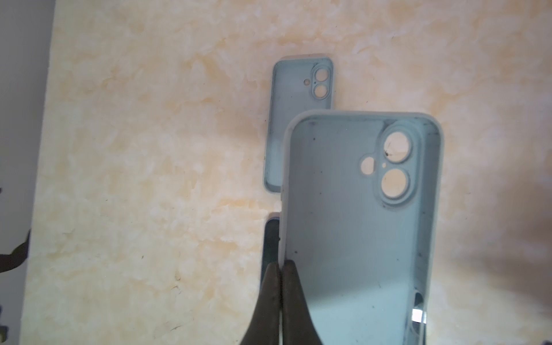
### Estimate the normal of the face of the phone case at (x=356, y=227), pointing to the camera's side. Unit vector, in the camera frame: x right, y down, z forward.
x=0.04, y=0.15, z=-0.99

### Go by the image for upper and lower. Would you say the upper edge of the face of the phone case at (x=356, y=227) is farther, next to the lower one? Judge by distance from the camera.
no

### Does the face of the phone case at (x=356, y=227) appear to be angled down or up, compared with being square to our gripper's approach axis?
up

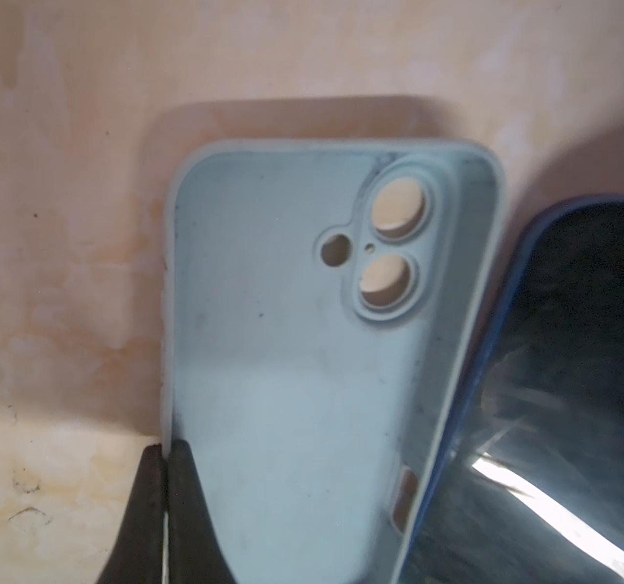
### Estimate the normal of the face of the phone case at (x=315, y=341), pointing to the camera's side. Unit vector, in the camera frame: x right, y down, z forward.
x=0.42, y=0.33, z=-0.85

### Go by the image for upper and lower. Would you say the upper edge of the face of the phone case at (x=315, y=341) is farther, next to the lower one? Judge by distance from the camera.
no

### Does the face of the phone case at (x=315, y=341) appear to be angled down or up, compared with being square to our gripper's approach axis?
up

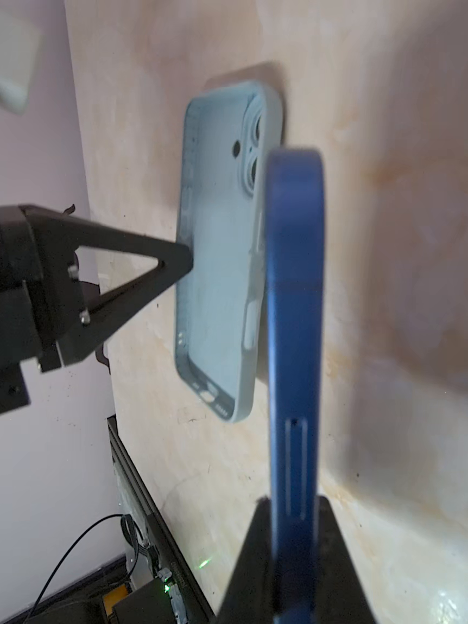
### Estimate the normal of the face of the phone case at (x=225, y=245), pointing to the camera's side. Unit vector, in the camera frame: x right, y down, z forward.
x=-0.84, y=0.12, z=-0.53

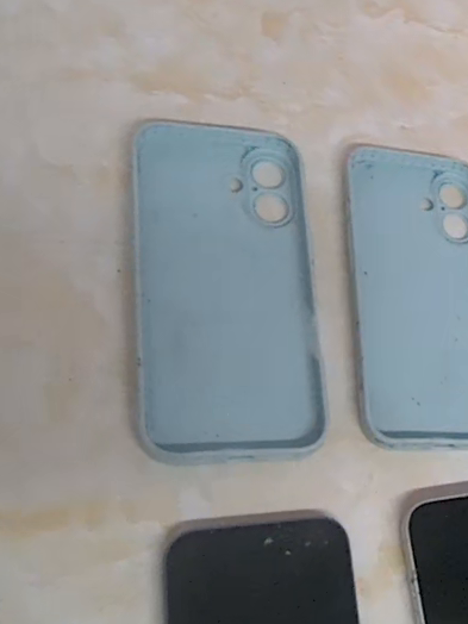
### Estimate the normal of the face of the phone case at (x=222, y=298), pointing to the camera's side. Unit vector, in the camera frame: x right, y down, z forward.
x=0.13, y=-0.45, z=-0.89

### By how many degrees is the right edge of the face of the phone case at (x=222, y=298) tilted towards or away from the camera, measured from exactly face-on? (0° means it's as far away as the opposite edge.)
8 degrees away from the camera

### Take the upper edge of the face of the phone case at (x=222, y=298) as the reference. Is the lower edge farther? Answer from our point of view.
no

